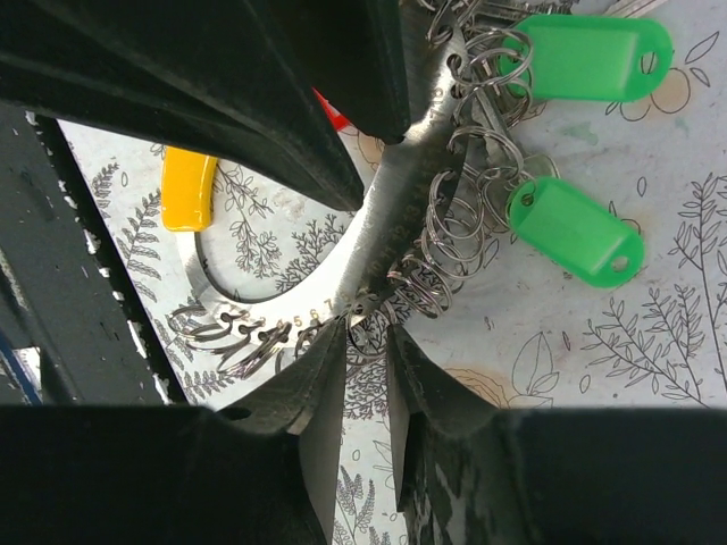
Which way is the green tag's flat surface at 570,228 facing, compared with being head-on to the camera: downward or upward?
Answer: Down.
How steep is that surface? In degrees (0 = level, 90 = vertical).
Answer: 2°.
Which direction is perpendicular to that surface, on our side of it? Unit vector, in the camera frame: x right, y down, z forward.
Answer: [-0.10, 0.28, -0.96]
